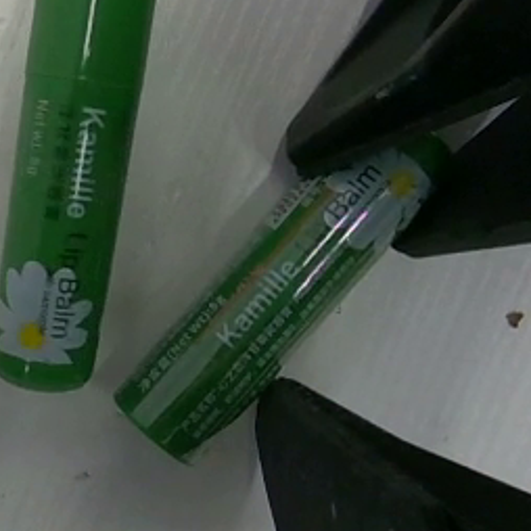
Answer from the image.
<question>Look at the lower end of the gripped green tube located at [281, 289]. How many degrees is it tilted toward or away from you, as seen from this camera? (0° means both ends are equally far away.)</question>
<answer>toward me by 2°</answer>
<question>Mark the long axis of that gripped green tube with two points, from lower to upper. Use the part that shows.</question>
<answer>[148, 436] and [425, 128]</answer>
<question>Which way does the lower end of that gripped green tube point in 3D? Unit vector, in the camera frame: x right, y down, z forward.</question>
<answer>x=-0.65, y=0.76, z=-0.04</answer>
